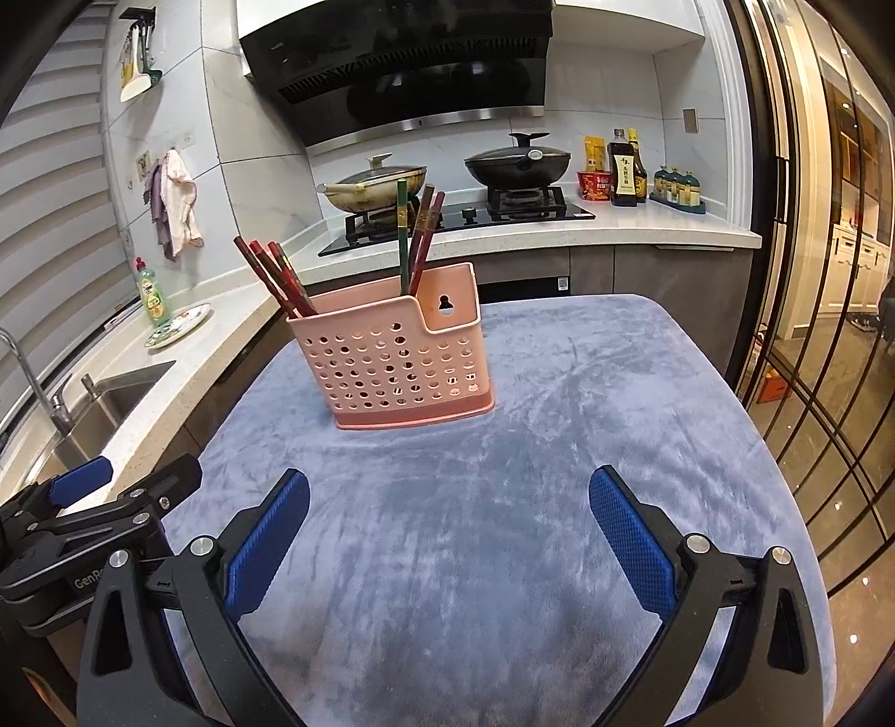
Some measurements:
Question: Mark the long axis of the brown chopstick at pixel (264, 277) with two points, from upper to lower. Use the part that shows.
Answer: (235, 237) and (295, 317)

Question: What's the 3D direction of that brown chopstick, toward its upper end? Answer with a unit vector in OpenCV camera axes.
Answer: x=-0.48, y=-0.73, z=-0.49

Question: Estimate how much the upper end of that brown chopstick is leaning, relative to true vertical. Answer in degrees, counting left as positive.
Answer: 15

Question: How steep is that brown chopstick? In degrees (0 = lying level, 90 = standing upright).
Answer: 72°

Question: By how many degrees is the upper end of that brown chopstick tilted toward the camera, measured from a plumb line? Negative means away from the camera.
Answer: -10

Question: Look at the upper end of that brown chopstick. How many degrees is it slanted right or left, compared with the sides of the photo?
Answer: left by 36°

